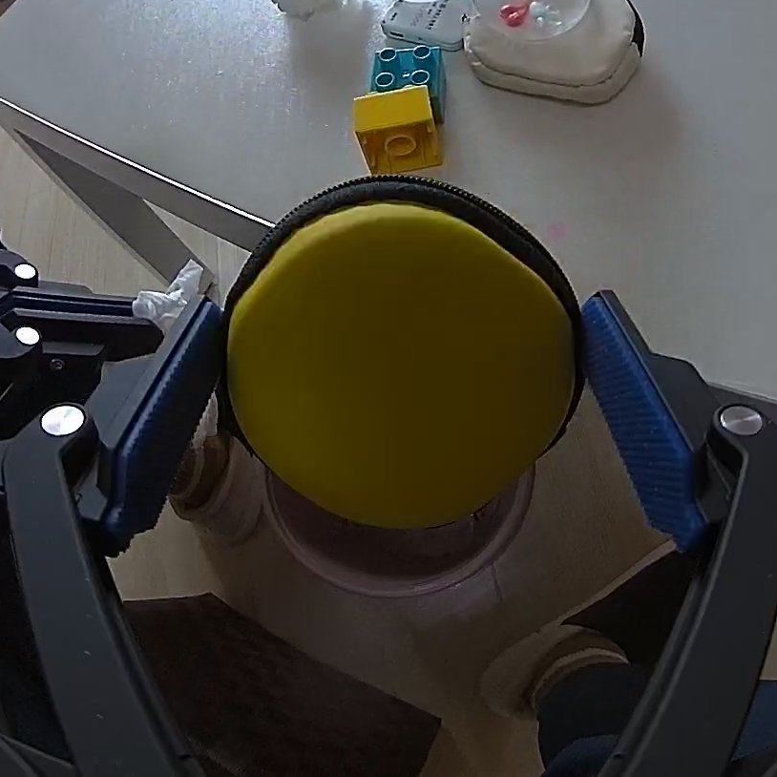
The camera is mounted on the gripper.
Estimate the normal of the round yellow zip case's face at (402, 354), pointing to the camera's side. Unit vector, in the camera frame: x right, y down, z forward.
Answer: [0.00, 0.40, -0.91]
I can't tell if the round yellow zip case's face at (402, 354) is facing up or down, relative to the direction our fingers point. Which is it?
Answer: up
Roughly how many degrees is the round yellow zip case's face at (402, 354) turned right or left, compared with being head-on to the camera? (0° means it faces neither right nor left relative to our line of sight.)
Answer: 1° right
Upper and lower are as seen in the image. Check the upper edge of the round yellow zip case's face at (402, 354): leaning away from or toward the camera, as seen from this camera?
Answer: toward
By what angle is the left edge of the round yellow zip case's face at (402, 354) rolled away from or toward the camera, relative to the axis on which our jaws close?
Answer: 1° toward
